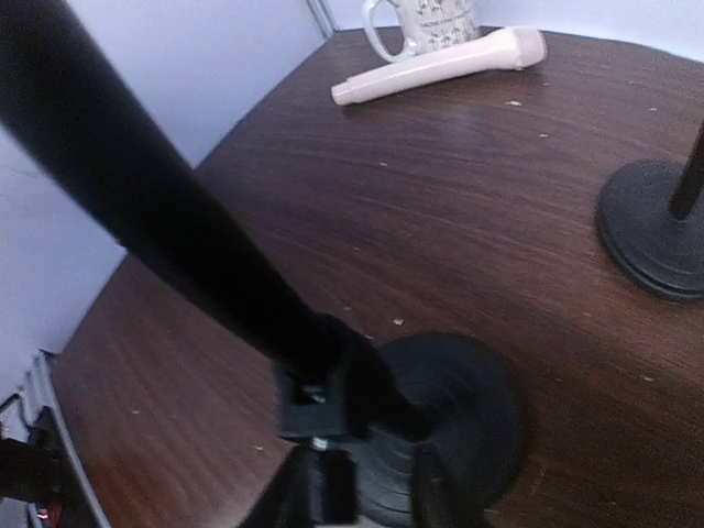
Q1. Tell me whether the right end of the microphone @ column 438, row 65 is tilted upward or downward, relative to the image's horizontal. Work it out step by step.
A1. Ends: right column 545, row 41; left column 333, row 98
Result: upward

